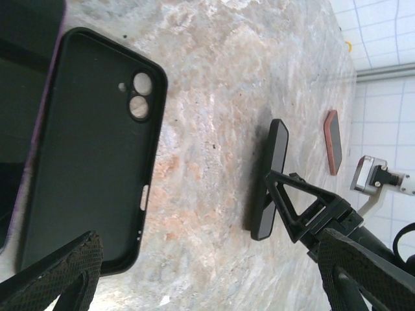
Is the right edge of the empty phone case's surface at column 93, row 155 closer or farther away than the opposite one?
Farther away.
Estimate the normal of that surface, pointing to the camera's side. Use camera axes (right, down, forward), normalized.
[0.78, 0.06, -0.62]
